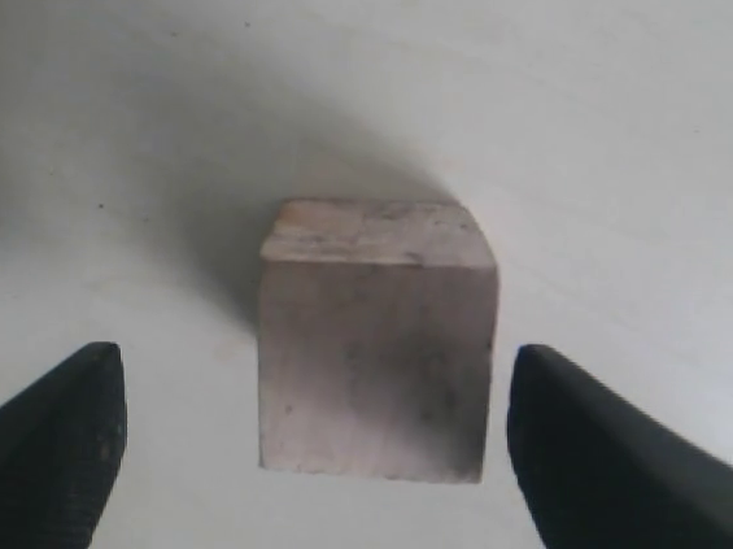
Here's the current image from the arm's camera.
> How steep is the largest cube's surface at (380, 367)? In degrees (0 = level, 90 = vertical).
3 degrees
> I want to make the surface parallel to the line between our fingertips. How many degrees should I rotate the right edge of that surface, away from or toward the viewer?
Turn it 8 degrees away from the viewer
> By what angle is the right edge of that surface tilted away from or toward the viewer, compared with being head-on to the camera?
2 degrees toward
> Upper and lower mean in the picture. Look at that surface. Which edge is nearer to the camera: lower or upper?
Upper
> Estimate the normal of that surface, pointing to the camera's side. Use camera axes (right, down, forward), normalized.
x=-0.06, y=0.32, z=-0.95
